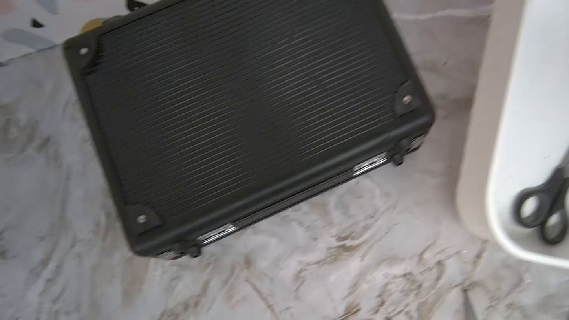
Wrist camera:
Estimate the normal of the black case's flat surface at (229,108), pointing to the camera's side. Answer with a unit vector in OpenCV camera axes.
x=-0.20, y=-0.33, z=-0.92
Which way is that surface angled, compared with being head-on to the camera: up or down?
Up
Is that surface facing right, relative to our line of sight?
No
